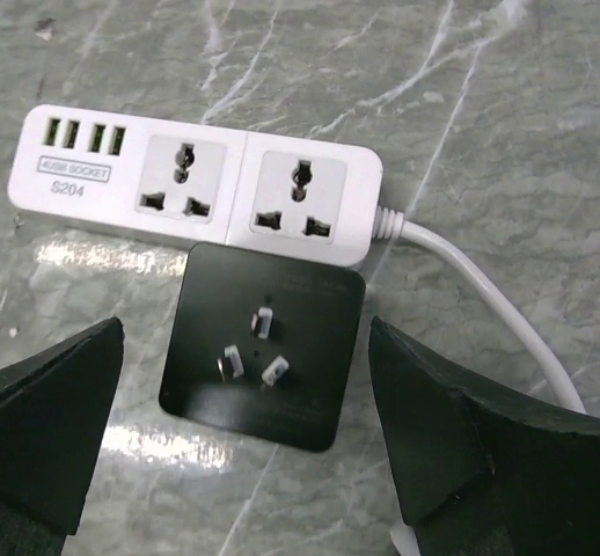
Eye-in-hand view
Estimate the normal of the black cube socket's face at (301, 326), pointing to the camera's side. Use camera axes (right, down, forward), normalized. x=-0.06, y=-0.11, z=-0.99
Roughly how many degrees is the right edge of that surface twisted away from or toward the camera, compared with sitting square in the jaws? Toward by 8°.
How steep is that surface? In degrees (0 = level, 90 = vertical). 1°.
